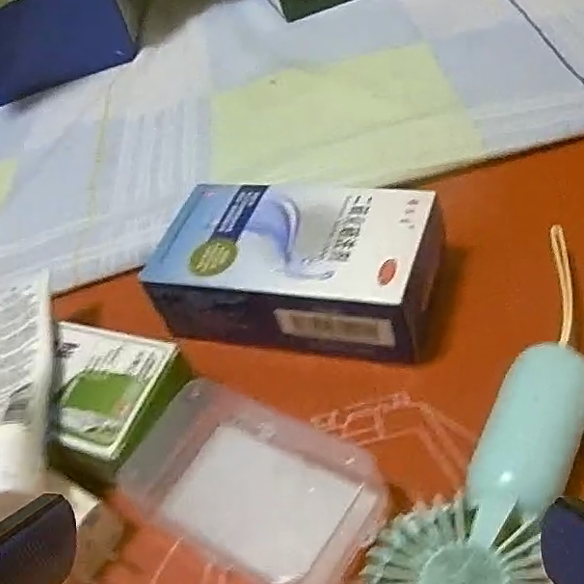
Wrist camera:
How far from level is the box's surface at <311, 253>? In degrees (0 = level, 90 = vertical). 1°.
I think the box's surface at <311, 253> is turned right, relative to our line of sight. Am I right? No.
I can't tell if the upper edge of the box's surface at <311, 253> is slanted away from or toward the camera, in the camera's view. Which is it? Away from the camera.
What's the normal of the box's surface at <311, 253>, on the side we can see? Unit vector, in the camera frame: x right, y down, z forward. x=-0.25, y=-0.65, z=-0.71
